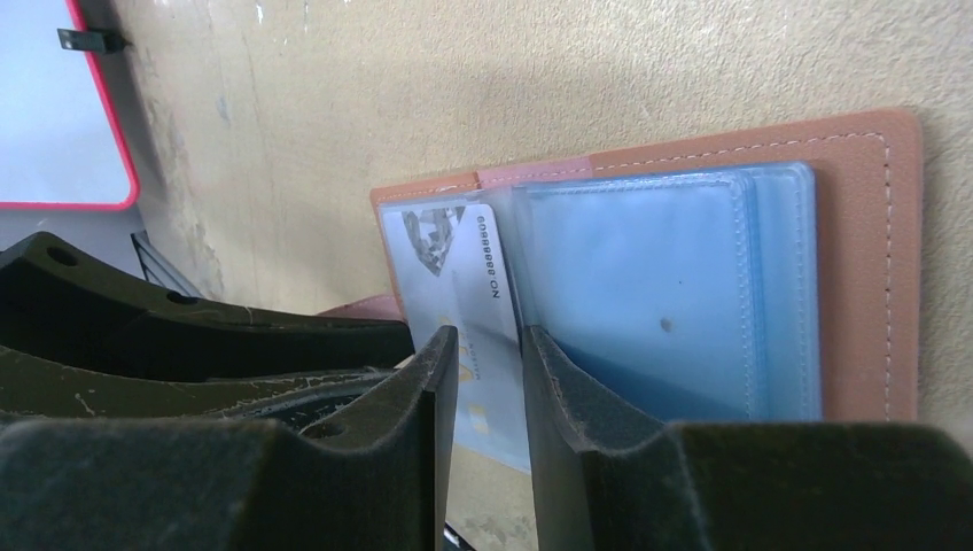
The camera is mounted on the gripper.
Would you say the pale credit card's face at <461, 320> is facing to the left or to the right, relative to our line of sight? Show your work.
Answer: Normal (right, down, forward): [-0.68, 0.31, -0.67]
Result: left
